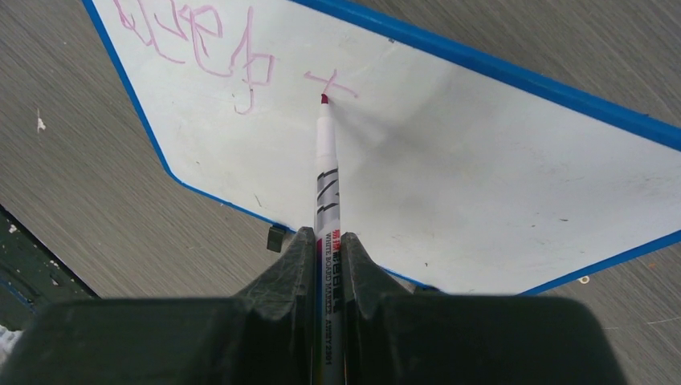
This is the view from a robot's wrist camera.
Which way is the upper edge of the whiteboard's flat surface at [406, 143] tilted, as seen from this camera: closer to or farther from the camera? Closer to the camera.
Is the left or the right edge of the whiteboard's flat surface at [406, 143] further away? The left edge.
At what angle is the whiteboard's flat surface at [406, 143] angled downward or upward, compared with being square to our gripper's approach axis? Downward by 8 degrees.
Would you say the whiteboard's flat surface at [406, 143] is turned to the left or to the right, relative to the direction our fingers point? To the left.
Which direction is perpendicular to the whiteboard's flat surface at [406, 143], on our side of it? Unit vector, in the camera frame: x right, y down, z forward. x=-0.34, y=0.79, z=-0.51
